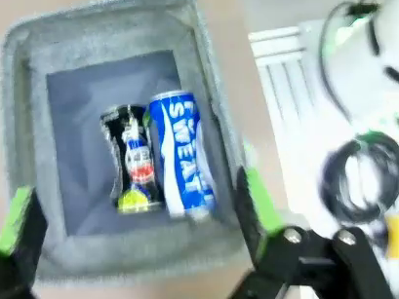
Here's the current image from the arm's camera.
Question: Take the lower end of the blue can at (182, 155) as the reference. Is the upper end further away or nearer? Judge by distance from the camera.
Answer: further away

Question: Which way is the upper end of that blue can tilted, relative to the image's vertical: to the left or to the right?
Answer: to the left

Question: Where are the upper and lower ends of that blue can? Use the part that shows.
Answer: (170, 91) and (194, 218)

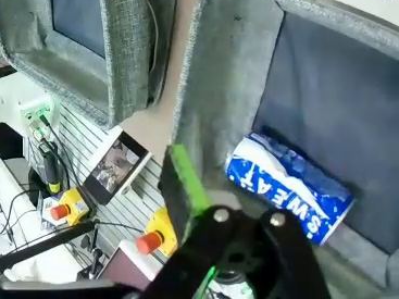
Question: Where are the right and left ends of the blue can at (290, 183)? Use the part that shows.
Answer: (343, 218) and (236, 147)

